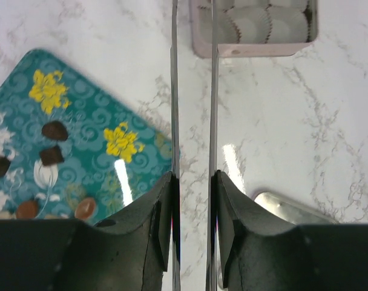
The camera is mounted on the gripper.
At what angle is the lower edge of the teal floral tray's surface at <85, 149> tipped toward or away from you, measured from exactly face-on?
5 deg away
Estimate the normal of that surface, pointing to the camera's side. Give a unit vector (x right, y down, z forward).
(0.09, 0.07, -0.99)
